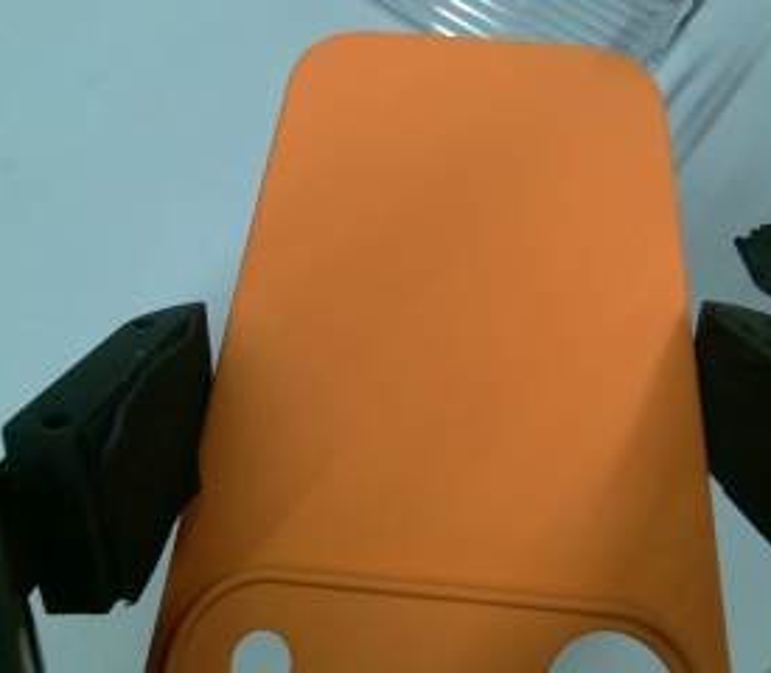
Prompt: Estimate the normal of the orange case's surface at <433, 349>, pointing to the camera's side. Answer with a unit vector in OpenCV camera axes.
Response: [-0.01, -0.39, -0.92]

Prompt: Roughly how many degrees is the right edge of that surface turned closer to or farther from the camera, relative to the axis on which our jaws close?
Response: farther by 2°

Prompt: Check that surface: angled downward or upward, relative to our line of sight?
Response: up

